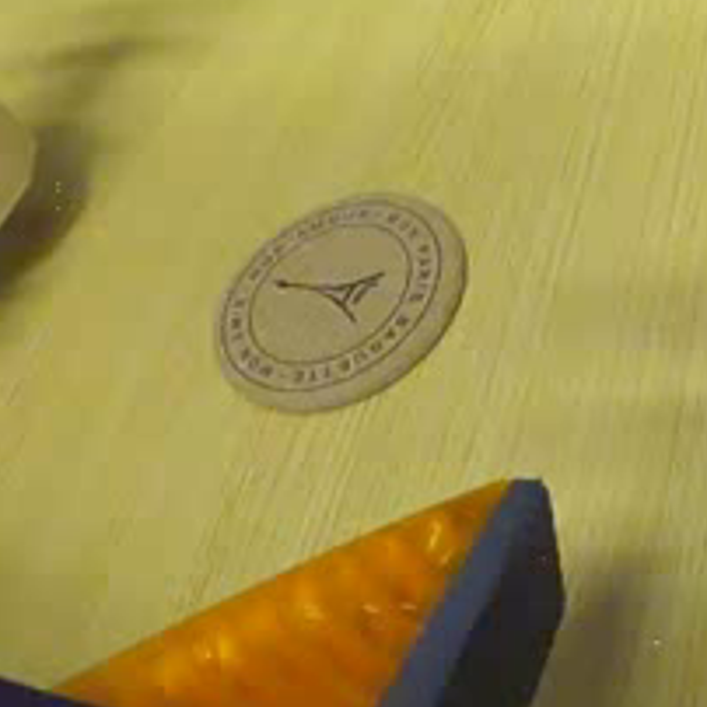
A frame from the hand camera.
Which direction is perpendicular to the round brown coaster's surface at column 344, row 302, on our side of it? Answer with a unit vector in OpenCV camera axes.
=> [-0.49, -0.51, -0.71]
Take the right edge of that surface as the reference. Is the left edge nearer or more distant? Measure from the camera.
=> more distant
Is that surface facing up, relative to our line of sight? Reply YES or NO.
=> YES
